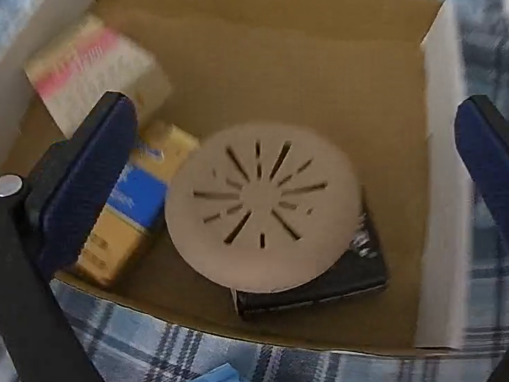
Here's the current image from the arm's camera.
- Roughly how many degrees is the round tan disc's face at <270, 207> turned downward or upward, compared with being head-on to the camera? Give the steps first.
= Normal (right, down, forward): x=-0.10, y=-0.44, z=-0.89
Result: upward by 24°
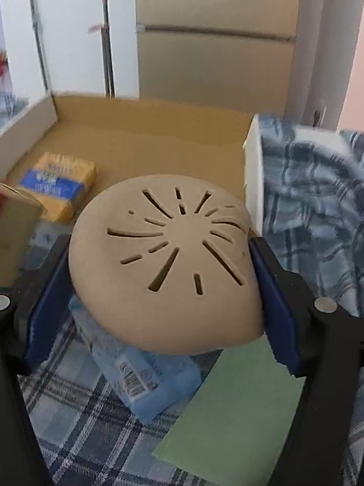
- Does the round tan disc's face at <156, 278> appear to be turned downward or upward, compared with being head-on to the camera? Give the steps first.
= Normal (right, down, forward): x=0.12, y=-0.63, z=-0.77
Result: upward
